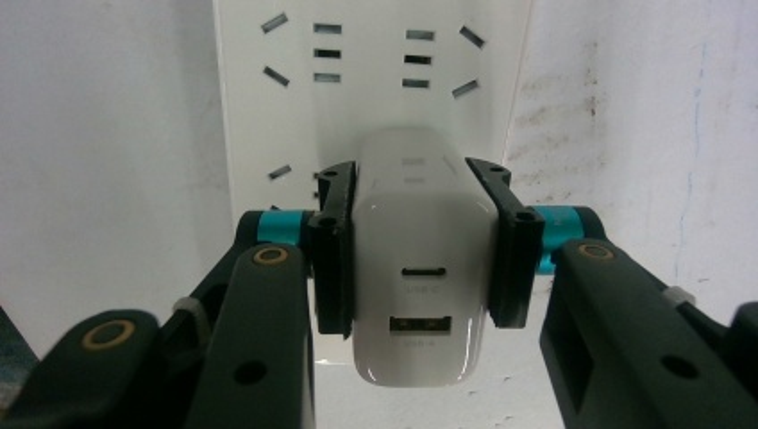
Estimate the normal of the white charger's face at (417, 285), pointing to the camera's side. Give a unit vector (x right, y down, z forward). x=-0.01, y=0.34, z=-0.94
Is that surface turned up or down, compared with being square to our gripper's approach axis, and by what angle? down by 2 deg
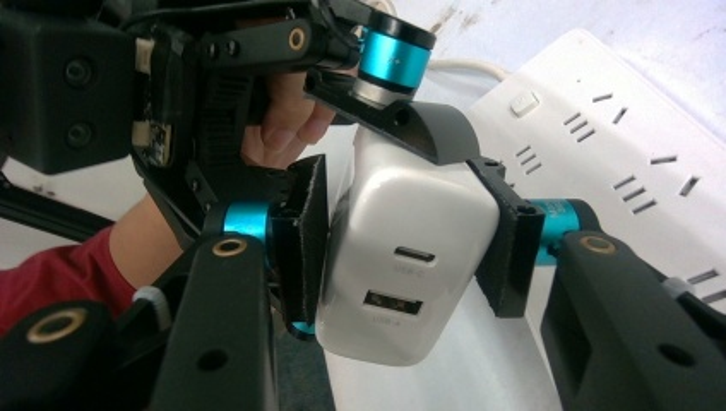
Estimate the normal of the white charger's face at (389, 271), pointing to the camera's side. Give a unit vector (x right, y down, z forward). x=-0.08, y=0.41, z=-0.91
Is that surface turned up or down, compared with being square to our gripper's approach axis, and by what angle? down by 7 deg
